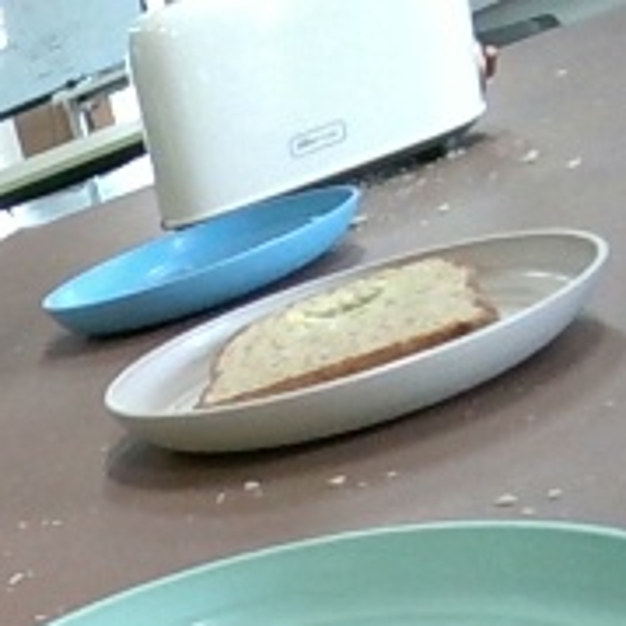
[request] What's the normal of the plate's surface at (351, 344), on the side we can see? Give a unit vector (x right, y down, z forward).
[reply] (-0.28, -0.94, -0.22)
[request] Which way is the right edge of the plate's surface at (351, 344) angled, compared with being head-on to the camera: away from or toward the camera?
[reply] Toward the camera.
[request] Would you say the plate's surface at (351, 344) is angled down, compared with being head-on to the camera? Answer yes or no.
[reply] No.
